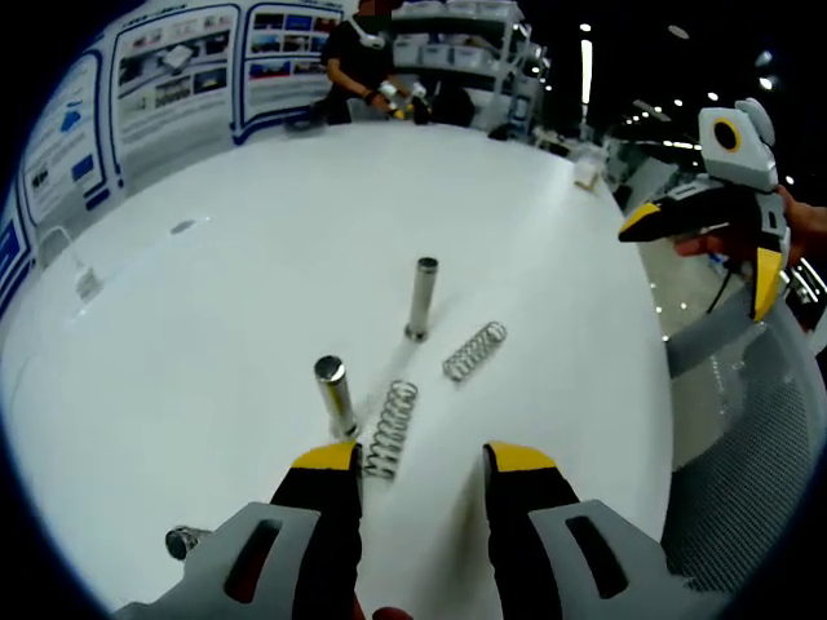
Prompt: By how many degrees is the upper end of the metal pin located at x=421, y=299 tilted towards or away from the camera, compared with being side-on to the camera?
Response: 44 degrees towards

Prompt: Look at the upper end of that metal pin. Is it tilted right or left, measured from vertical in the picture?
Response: Right

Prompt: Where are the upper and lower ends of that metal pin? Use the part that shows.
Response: x=428, y=257 and x=414, y=341

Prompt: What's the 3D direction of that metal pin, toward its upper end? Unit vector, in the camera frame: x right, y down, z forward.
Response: [0.10, -0.70, -0.70]

